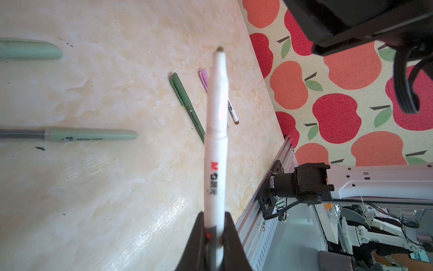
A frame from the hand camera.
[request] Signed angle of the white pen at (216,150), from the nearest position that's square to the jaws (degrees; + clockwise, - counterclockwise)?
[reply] 2
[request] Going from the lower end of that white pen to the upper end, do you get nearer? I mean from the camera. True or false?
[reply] True.
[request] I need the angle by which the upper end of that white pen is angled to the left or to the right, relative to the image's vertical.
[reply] 2 degrees right.
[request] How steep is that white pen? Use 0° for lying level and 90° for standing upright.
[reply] 23 degrees.
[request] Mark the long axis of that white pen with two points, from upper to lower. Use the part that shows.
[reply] (219,46) and (212,270)
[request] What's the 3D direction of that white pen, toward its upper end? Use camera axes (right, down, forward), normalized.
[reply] (0.03, -0.97, -0.23)
